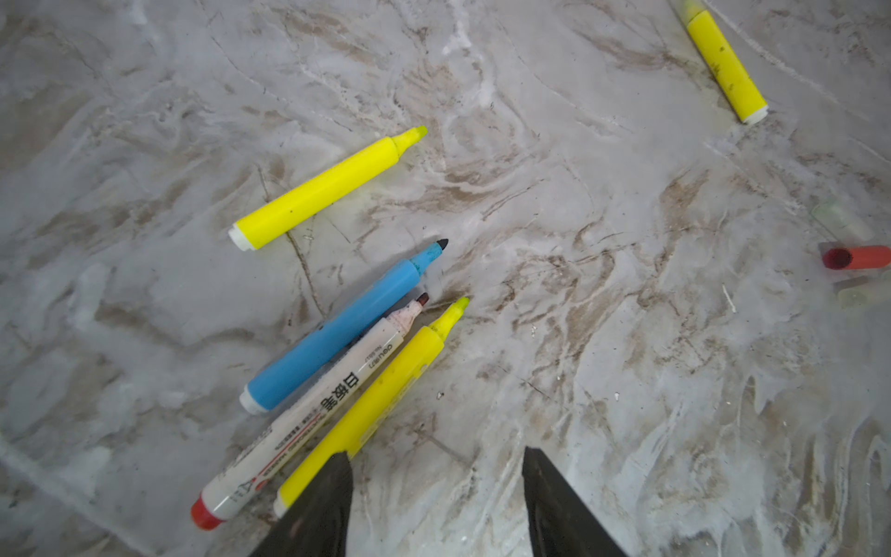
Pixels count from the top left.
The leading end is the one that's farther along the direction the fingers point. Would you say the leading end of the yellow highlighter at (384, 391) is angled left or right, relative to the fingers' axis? right
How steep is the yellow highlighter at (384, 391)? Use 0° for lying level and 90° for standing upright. 1°
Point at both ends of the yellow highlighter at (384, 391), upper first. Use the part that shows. (468, 299) and (274, 511)
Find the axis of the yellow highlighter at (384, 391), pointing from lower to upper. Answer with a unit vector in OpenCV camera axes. (0.68, -0.64, 0.36)
